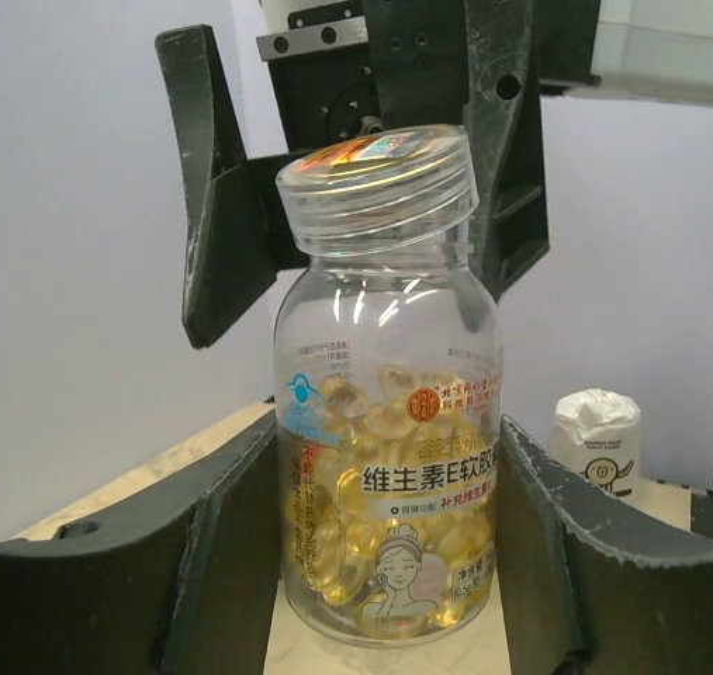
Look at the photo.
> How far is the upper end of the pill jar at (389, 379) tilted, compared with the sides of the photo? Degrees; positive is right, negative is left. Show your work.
Ends: upper (376, 126); lower (403, 645)
Result: -3
